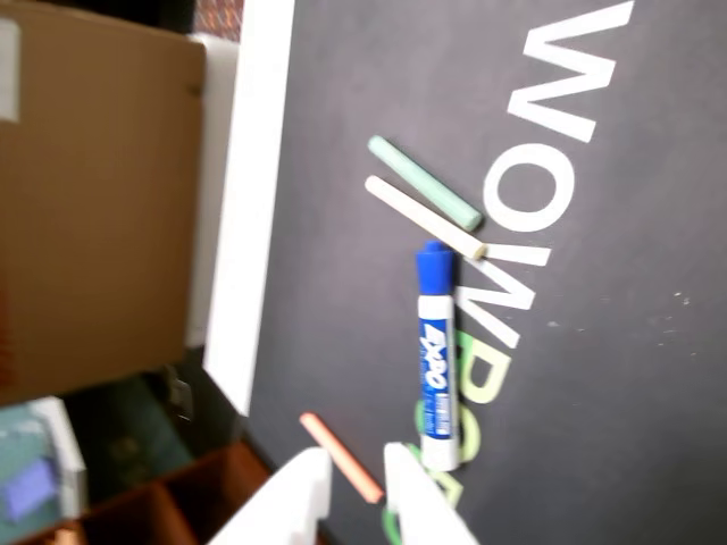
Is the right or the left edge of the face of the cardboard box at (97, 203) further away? Right.
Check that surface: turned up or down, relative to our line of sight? Down.
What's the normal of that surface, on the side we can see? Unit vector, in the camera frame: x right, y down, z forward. [0.68, 0.39, -0.62]
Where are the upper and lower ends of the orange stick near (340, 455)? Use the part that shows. (304, 413) and (378, 499)
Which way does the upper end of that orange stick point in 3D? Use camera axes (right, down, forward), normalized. [-0.67, -0.46, 0.59]
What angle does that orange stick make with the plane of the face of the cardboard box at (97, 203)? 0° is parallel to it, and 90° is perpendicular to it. 86 degrees.
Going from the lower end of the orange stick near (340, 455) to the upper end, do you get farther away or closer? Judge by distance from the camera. Farther away.
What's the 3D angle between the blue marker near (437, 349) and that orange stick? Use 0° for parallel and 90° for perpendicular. 63 degrees.
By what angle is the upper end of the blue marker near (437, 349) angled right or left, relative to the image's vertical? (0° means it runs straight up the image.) 1 degree left.
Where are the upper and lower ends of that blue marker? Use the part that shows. (434, 241) and (440, 470)
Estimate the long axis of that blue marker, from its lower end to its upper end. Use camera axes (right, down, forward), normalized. [-0.04, -1.00, -0.05]
